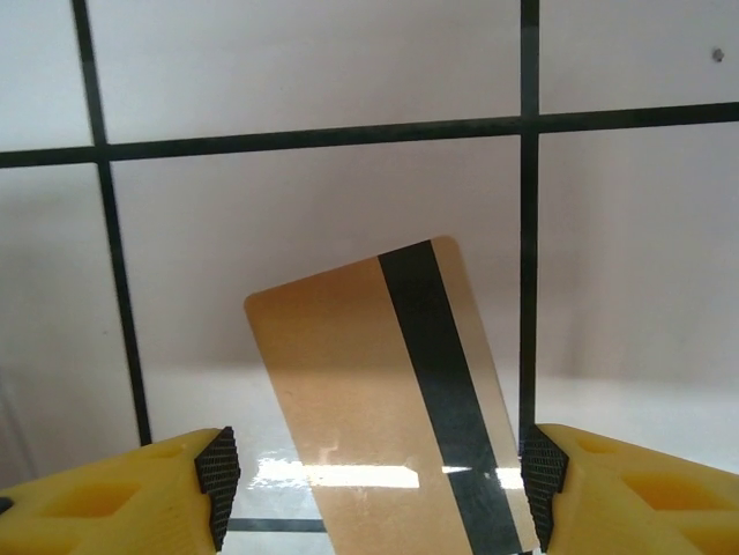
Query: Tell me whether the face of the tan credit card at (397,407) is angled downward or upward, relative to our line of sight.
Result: downward
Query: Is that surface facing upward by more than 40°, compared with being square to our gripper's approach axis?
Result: no
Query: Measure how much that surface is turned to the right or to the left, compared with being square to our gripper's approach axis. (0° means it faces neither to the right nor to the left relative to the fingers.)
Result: to the left by 4°
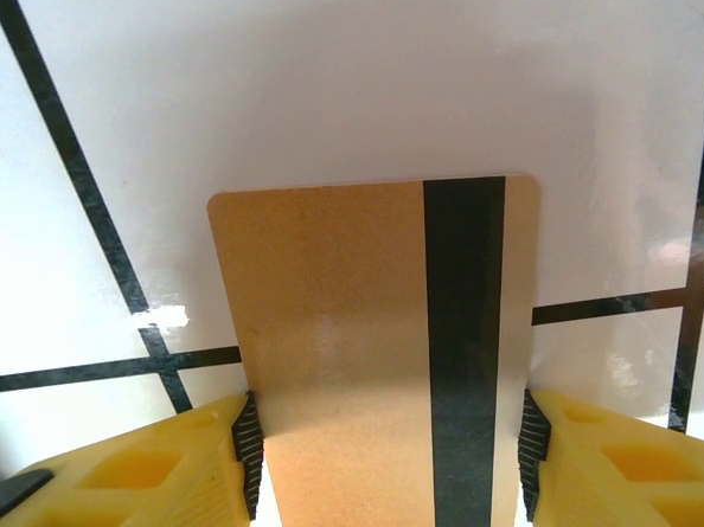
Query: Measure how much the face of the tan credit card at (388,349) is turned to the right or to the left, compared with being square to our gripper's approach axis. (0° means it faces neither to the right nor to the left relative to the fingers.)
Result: to the right by 1°
